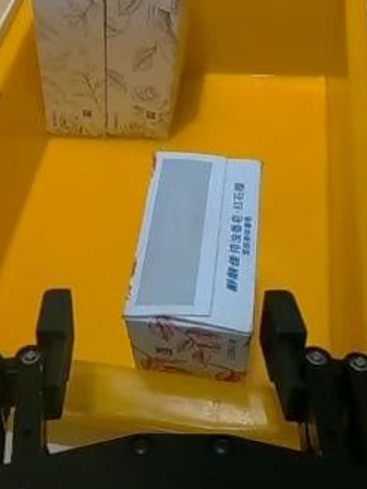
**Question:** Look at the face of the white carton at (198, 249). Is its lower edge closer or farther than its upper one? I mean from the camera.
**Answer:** Closer

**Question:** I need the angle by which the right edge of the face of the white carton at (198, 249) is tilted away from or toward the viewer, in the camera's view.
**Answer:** 0 deg

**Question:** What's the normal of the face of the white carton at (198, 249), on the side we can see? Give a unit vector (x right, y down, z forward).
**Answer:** x=-0.03, y=-0.53, z=-0.85

